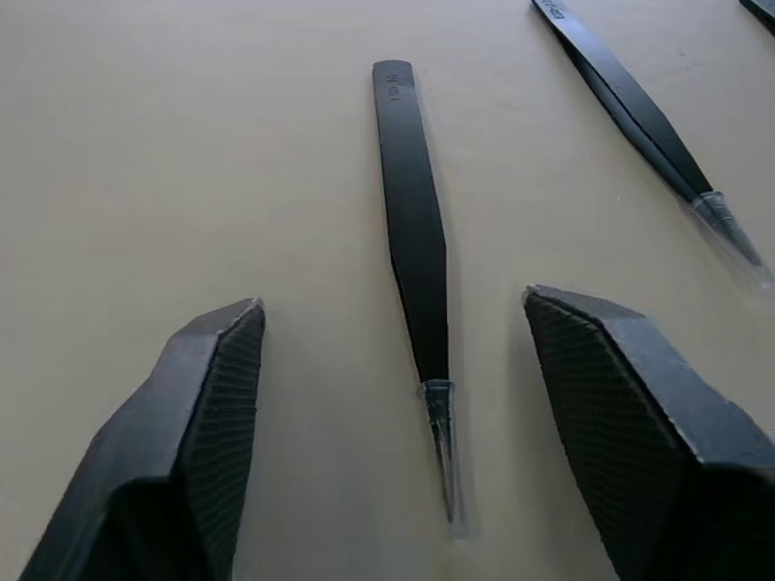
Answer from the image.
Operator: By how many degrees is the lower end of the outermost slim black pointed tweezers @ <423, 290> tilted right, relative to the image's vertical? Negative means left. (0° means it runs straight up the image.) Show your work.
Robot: Ends: lower <456, 536>; upper <391, 60>
Result: 8
